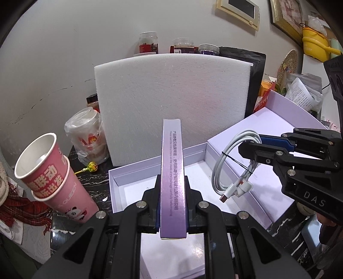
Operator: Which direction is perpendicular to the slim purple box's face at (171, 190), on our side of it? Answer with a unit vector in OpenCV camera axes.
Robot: x=0.02, y=-0.59, z=-0.81
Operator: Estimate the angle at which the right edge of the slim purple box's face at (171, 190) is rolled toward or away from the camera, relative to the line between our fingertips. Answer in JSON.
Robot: {"direction": "none", "degrees": 0}
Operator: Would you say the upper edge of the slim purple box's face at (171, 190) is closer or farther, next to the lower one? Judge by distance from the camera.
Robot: farther
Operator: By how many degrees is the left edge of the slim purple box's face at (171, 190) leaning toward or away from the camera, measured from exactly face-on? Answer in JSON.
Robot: {"direction": "toward", "degrees": 1}
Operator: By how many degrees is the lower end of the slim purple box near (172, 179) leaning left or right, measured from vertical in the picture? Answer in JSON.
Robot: {"direction": "right", "degrees": 2}
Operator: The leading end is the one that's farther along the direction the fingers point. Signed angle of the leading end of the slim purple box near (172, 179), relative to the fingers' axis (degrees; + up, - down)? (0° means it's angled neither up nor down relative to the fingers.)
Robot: 41
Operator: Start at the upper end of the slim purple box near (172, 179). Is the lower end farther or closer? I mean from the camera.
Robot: closer
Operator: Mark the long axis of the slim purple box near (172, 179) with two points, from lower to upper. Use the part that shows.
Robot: (174, 239) and (171, 119)
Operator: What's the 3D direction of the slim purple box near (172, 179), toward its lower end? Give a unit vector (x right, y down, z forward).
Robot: x=0.02, y=0.81, z=-0.59
